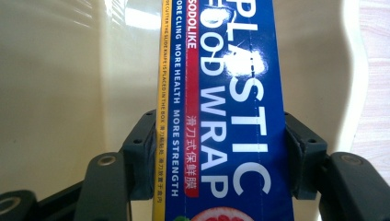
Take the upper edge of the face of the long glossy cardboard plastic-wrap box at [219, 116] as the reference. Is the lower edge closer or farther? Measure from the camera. closer
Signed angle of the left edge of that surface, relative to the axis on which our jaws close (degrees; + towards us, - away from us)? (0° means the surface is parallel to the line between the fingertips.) 1
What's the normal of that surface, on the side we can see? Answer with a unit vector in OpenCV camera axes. x=0.02, y=-0.20, z=-0.98
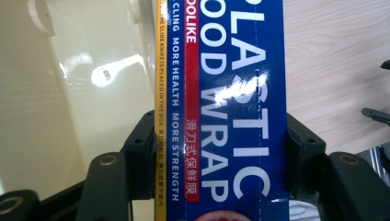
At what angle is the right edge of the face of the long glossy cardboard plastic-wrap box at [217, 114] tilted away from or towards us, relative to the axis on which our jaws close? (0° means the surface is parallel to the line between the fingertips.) 4 deg away from us
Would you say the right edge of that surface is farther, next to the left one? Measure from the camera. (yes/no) yes
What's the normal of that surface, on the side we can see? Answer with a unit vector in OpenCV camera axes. x=0.08, y=-0.09, z=-0.99
